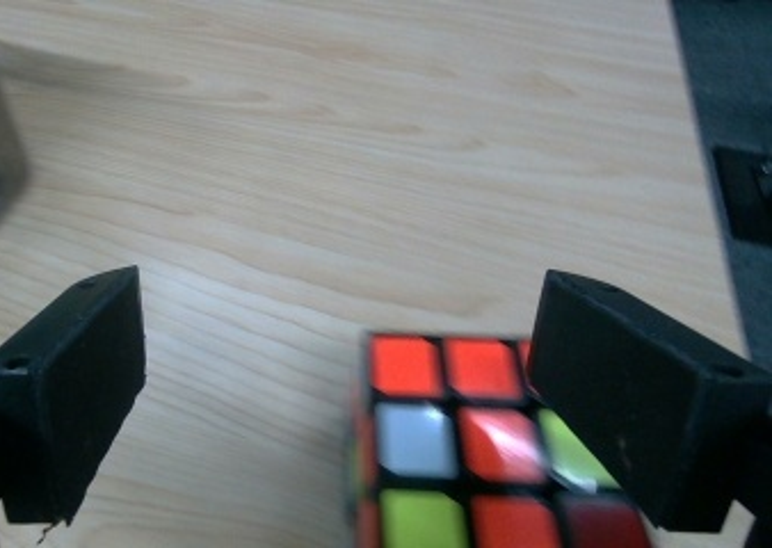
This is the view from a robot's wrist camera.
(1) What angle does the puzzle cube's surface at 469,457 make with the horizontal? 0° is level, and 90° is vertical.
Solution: 0 degrees
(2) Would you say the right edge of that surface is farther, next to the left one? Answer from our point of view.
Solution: yes
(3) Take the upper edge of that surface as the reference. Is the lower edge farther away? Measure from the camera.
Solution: no
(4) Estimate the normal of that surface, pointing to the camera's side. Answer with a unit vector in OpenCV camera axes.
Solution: x=0.17, y=-0.58, z=-0.80
